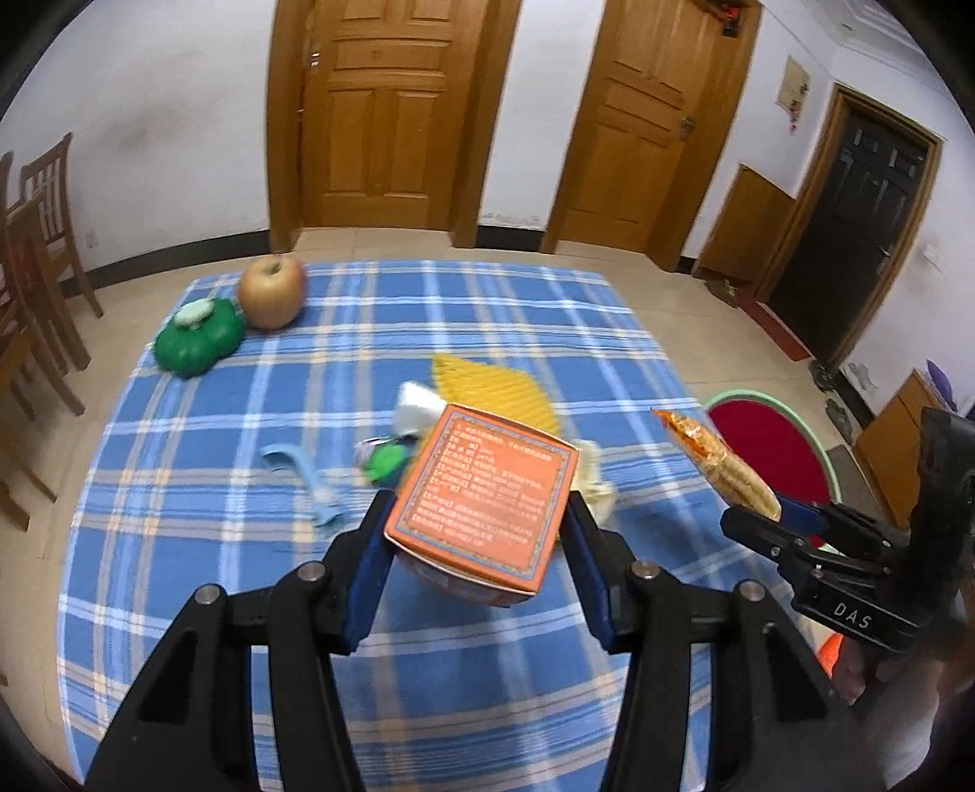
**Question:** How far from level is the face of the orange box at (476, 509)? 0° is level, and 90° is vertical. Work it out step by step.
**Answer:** Normal (right, down, forward): x=0.11, y=-0.60, z=-0.79
Up: x=0.17, y=-0.69, z=-0.70
Result: 8°

